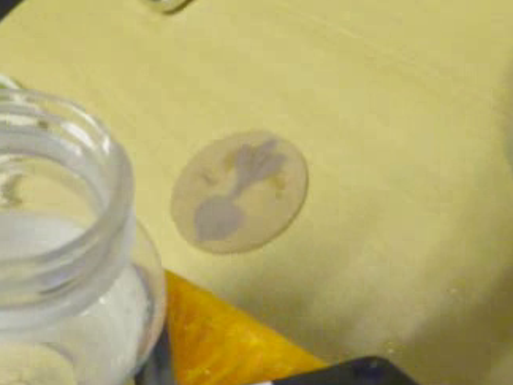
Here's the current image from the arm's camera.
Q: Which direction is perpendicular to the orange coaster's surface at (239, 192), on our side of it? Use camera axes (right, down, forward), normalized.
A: (-0.24, -0.43, -0.87)
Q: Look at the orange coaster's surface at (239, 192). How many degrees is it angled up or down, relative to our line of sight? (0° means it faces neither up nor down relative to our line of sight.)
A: 27° up
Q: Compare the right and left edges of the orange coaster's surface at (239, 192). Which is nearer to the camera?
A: The right edge
